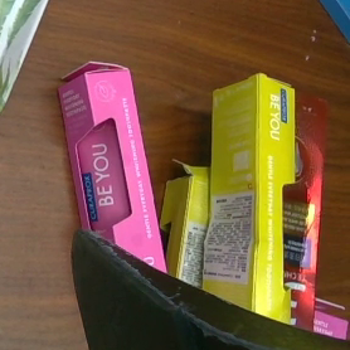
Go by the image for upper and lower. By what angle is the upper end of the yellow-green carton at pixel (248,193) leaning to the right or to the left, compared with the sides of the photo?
4 degrees right
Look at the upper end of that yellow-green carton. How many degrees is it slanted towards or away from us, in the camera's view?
17 degrees away
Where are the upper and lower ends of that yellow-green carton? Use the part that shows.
(256,74) and (239,313)
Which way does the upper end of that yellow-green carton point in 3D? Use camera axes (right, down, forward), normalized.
x=0.11, y=-0.95, z=0.30
